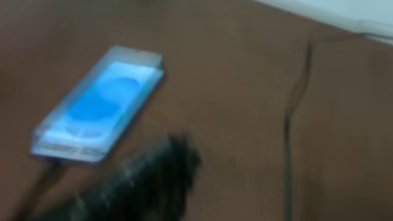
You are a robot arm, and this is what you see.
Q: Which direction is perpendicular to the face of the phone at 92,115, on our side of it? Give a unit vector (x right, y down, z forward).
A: x=-0.05, y=-0.65, z=-0.76
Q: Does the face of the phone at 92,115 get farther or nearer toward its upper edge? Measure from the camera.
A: Farther
